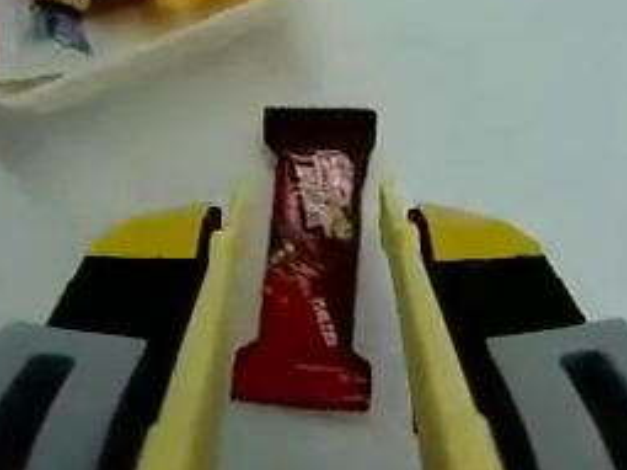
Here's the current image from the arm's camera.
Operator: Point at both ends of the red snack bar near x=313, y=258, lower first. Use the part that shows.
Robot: x=300, y=407 and x=325, y=107
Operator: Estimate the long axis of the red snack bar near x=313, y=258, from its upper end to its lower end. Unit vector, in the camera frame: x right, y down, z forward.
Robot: x=-0.08, y=0.96, z=-0.28
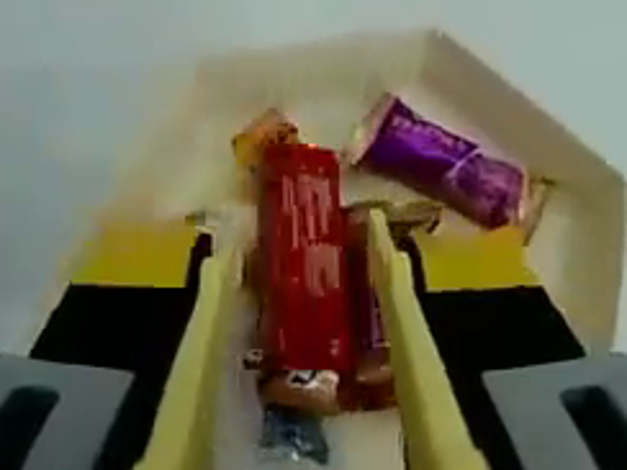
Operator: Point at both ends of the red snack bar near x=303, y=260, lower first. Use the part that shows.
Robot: x=308, y=375 and x=299, y=144
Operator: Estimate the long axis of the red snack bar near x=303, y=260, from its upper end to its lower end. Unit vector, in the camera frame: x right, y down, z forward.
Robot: x=0.04, y=0.93, z=-0.35
